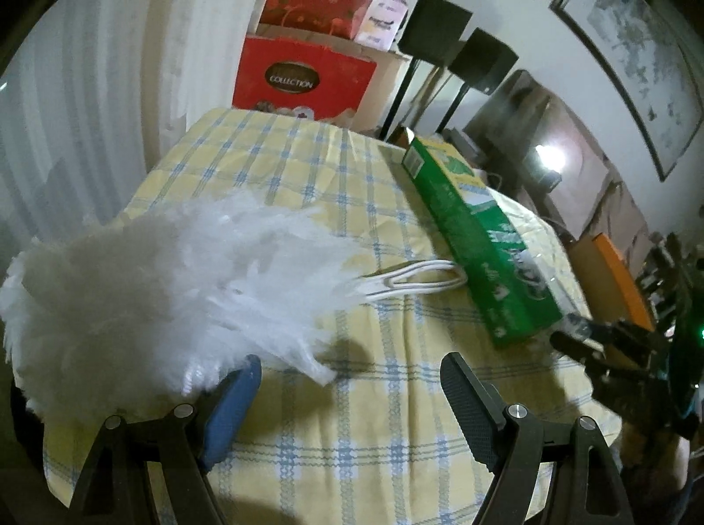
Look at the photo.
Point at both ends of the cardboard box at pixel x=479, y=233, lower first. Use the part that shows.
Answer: x=531, y=336 and x=413, y=139
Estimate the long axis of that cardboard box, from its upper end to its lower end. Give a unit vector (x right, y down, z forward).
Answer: x=0.28, y=0.82, z=-0.49
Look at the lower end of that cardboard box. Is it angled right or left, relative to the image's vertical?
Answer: Right
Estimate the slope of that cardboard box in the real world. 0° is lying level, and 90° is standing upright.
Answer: 2 degrees
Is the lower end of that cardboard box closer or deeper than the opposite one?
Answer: Closer
